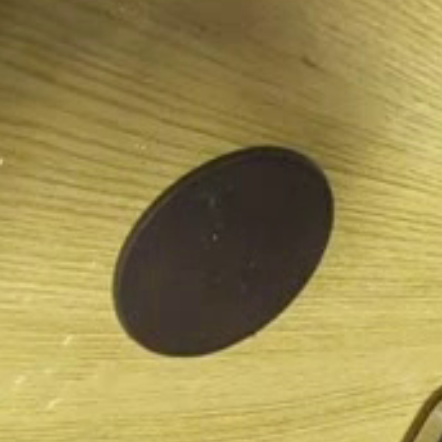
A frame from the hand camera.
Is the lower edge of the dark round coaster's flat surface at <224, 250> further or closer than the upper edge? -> Further.
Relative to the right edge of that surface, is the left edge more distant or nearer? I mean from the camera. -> Nearer.
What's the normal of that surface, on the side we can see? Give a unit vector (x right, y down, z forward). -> x=0.55, y=0.59, z=-0.59
